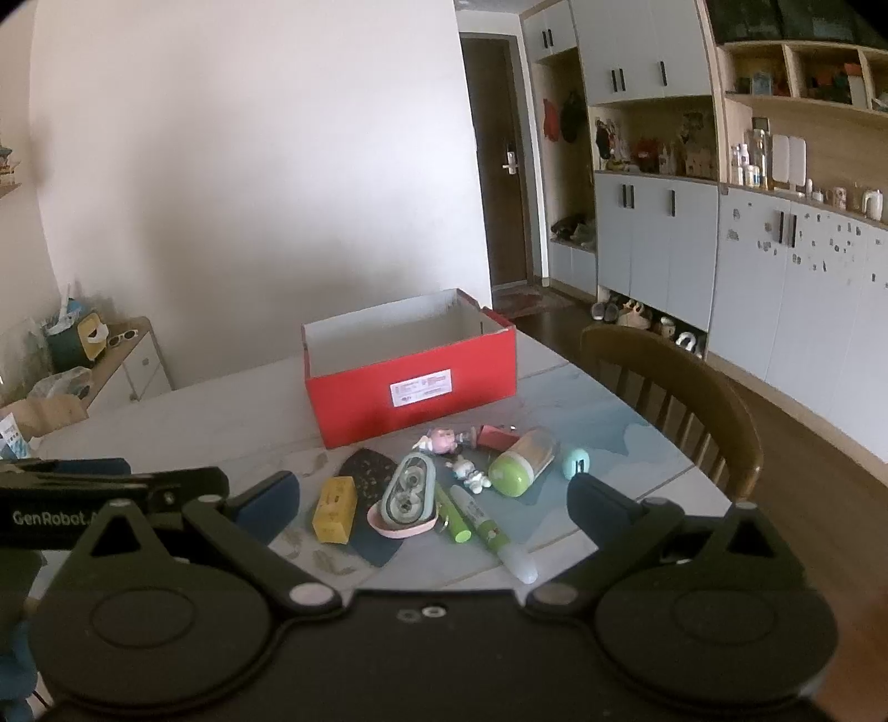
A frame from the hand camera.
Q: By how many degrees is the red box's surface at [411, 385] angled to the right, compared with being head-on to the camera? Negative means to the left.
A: 19
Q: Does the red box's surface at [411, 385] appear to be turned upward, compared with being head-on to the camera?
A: No.
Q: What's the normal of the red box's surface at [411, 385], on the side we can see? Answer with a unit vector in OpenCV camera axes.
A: x=0.35, y=0.46, z=-0.82
